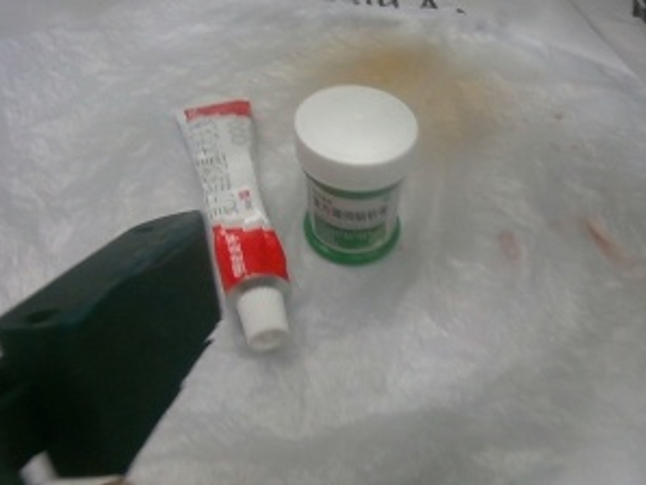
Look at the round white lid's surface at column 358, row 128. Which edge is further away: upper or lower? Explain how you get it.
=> Normal (right, down, forward): [-0.03, -0.56, -0.83]
Result: upper
